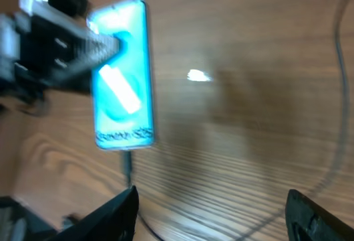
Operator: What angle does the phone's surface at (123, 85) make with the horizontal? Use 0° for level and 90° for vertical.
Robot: 13°.
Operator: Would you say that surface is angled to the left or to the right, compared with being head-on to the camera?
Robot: To the left.
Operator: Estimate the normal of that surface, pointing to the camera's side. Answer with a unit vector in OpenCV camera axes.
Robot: (-0.49, 0.01, -0.87)
